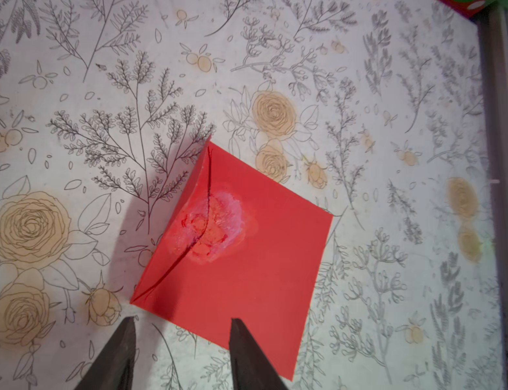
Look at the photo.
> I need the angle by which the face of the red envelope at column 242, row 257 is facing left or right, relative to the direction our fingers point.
21° right
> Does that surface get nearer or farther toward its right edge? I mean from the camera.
Farther
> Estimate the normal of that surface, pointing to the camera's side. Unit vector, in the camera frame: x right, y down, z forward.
(0.57, -0.13, -0.81)
